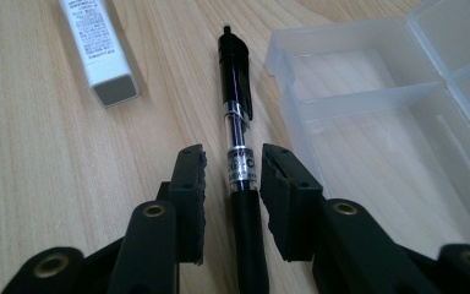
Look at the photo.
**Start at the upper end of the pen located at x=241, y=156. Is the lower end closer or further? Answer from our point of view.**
Closer.

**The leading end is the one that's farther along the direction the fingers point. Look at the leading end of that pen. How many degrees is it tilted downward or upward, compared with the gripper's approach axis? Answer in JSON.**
{"direction": "up", "degrees": 50}

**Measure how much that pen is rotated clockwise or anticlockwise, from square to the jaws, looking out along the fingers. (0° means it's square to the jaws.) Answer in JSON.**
{"direction": "anticlockwise", "degrees": 2}

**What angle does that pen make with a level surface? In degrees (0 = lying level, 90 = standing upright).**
0°.

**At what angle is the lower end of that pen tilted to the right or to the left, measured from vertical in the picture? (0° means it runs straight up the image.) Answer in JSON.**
{"direction": "right", "degrees": 4}

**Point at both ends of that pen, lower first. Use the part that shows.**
x=252, y=293 and x=231, y=25

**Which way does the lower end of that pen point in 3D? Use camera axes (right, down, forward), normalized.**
[0.06, 0.92, -0.39]

